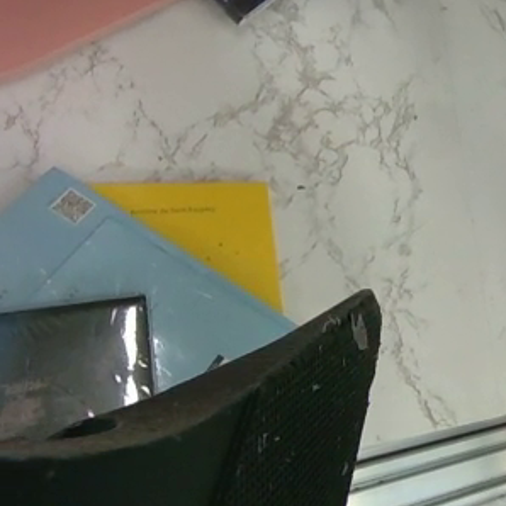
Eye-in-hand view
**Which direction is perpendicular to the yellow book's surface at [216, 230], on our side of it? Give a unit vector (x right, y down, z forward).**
(0.23, -0.21, -0.95)

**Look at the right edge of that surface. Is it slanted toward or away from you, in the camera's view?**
Away

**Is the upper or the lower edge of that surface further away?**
Upper

